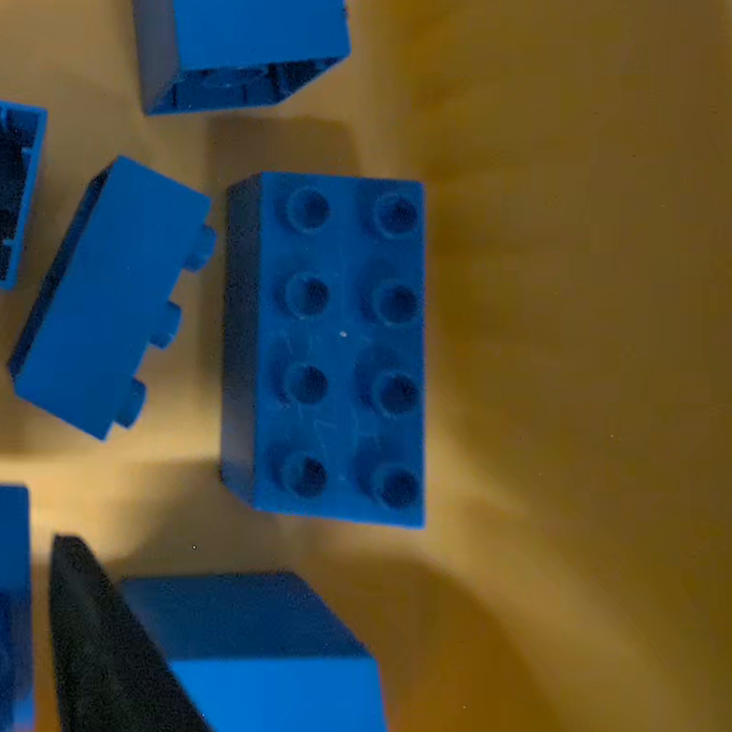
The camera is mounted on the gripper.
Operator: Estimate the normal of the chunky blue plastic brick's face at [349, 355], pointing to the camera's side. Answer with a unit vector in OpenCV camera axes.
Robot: x=0.42, y=0.07, z=-0.90
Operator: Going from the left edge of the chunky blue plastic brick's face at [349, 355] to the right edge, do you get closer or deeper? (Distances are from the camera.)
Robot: Deeper
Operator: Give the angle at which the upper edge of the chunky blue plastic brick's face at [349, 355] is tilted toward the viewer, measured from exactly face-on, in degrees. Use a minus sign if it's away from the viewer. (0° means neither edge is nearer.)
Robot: 4
